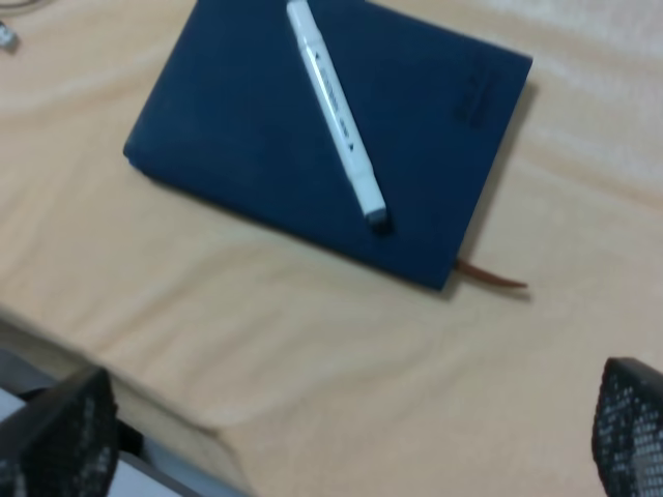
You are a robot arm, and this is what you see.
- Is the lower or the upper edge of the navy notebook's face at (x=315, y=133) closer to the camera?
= lower
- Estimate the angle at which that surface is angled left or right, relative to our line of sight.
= 5° left
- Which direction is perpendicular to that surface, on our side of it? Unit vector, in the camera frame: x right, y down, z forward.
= (-0.05, -0.17, -0.98)
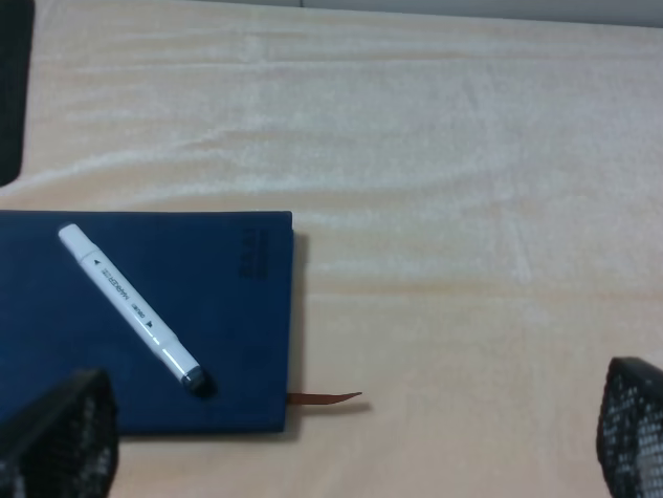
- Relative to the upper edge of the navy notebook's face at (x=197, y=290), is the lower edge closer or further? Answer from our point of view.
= closer
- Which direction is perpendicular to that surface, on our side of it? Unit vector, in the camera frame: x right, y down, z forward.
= (-0.01, -0.58, -0.81)
